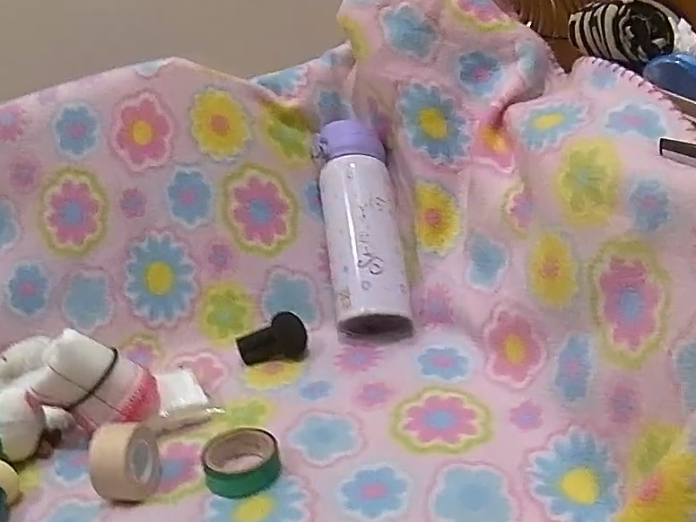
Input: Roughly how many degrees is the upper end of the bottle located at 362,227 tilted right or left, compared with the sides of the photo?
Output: left by 7 degrees
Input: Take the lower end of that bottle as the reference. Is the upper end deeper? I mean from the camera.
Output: yes
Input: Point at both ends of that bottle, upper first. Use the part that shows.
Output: 347,119 and 373,335
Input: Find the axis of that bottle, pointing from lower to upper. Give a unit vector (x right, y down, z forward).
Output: [-0.07, -0.92, 0.39]
